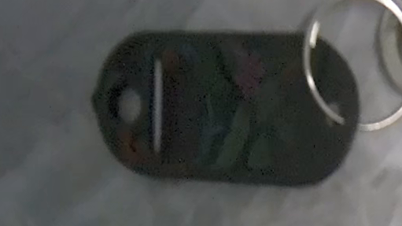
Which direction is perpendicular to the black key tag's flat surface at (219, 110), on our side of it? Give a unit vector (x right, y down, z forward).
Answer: x=-0.54, y=-0.29, z=-0.79
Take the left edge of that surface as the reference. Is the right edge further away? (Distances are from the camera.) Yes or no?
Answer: No.
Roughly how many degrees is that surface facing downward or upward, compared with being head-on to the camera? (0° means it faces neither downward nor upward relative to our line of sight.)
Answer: Upward by 21°.
